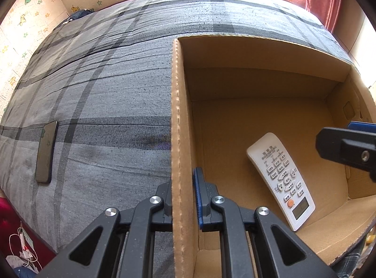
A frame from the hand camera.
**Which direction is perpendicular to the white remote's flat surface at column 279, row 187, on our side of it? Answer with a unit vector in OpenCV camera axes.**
[-0.07, -0.28, -0.96]

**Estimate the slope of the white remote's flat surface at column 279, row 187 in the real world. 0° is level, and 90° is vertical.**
5°

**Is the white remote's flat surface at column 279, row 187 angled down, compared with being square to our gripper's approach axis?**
Nope

